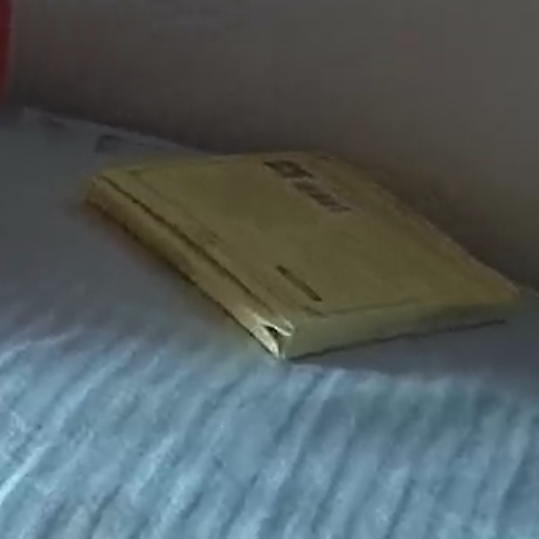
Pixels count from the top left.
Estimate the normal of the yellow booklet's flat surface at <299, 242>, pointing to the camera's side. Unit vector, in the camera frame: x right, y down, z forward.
x=0.23, y=-0.81, z=-0.53
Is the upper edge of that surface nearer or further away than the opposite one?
Further away
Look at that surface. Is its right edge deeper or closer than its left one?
Deeper
